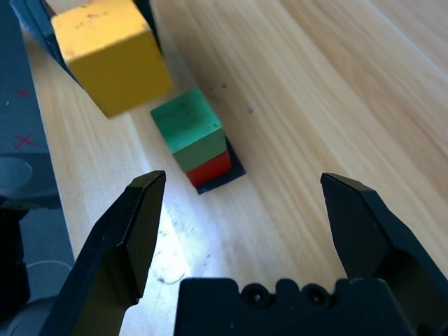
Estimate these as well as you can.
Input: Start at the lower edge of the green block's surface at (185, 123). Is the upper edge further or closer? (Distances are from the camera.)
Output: Further
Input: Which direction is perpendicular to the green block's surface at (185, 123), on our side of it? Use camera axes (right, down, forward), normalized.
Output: x=-0.08, y=-0.38, z=-0.92
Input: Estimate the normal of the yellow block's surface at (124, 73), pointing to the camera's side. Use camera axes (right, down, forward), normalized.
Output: x=0.41, y=0.71, z=-0.57
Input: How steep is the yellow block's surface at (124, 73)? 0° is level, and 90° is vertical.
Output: 79 deg
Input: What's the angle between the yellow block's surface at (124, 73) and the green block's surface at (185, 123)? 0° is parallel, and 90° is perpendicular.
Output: 77 deg
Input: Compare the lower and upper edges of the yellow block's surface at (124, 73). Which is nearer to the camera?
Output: The upper edge
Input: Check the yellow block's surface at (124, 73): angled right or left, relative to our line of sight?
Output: Right
